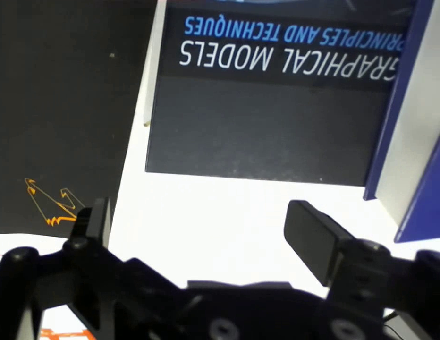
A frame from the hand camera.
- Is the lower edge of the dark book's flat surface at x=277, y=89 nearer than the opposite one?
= no
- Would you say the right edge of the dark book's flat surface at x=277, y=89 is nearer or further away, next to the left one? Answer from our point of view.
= further away
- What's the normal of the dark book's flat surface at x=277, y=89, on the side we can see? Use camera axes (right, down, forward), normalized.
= [0.16, 0.69, -0.71]
